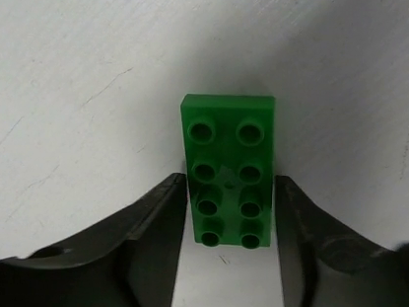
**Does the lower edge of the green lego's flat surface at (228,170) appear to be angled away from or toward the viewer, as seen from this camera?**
away from the viewer

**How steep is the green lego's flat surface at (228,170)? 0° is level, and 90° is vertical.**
2 deg

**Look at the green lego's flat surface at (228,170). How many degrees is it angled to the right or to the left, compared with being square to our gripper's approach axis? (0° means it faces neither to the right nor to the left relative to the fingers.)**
to the left by 4 deg

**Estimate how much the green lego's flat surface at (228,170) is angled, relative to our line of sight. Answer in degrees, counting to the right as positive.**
-7

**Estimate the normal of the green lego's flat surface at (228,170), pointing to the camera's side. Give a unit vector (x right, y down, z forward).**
x=-0.15, y=0.51, z=-0.84

